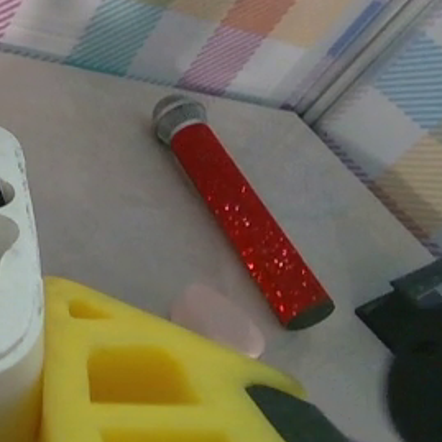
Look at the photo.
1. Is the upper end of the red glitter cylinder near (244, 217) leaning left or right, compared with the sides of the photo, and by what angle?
left by 34°
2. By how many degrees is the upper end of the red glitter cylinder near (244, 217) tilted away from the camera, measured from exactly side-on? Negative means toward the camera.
25
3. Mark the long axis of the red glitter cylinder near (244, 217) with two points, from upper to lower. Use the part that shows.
(180, 124) and (316, 322)
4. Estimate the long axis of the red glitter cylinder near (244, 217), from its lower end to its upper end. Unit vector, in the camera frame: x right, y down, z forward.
(-0.46, -0.78, 0.43)
